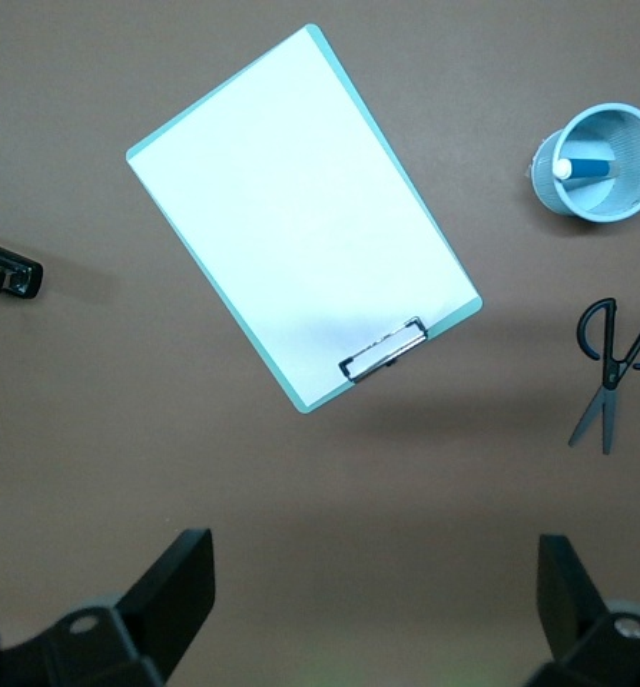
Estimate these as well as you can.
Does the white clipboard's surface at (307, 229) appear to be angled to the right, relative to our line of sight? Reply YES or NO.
NO

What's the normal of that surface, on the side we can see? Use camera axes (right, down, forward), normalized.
[-0.19, 0.20, -0.96]

